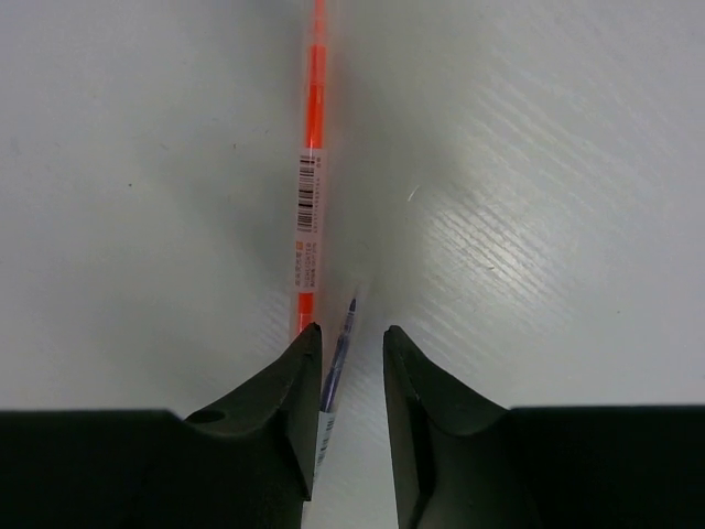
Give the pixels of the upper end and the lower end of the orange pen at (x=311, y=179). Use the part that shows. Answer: (x=320, y=0) and (x=304, y=337)
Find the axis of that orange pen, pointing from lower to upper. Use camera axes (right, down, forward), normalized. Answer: [0.08, -0.95, -0.29]
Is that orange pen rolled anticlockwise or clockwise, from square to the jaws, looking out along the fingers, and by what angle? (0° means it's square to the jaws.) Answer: clockwise by 6°
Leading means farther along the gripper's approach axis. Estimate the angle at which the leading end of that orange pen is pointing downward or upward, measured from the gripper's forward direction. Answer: upward by 58°
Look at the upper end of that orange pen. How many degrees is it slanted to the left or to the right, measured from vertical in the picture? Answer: to the right by 3°
